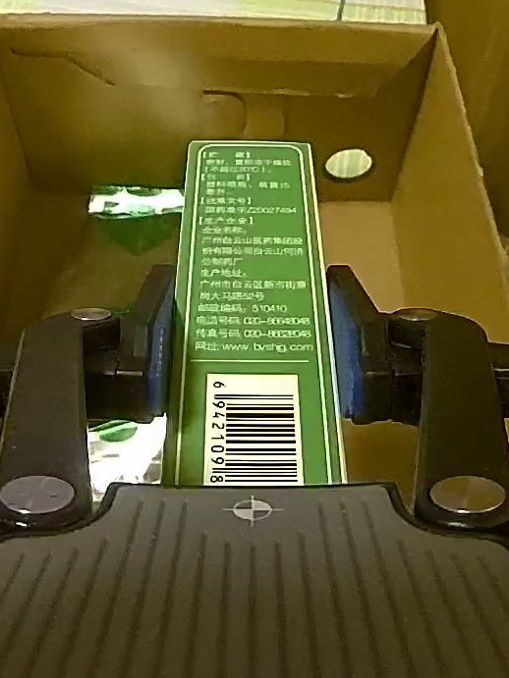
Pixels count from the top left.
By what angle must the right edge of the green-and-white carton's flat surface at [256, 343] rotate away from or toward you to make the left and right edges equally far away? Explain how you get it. Normal (right, down, forward): [0.02, -0.59, -0.81]
Result: Turn it 1° toward me
